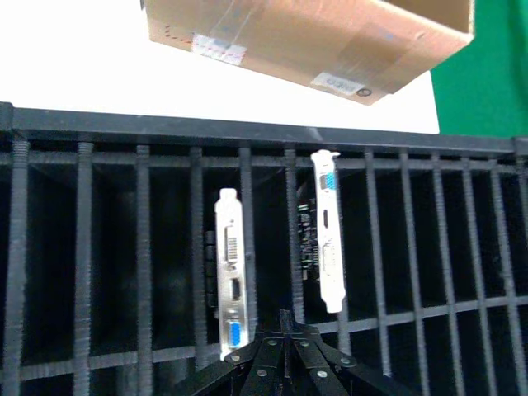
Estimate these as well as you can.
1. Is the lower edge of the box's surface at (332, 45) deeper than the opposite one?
Yes.
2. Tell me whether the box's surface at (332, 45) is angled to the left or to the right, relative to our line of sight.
Left.
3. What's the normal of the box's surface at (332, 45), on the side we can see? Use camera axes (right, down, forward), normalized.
x=-0.18, y=0.96, z=-0.19
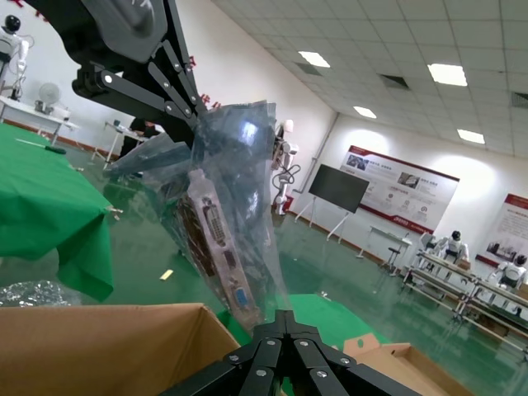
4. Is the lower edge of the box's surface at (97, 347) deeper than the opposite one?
Yes.
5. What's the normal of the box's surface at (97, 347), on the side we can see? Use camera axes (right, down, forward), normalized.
x=0.73, y=0.11, z=-0.68
